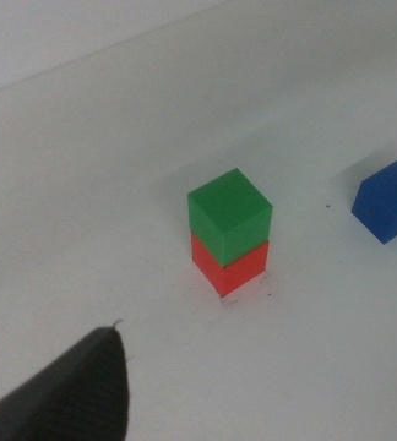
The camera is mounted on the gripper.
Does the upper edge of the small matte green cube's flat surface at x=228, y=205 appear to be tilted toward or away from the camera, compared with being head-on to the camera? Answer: away from the camera
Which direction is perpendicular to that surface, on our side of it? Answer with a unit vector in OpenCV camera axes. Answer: (-0.01, -0.58, -0.82)
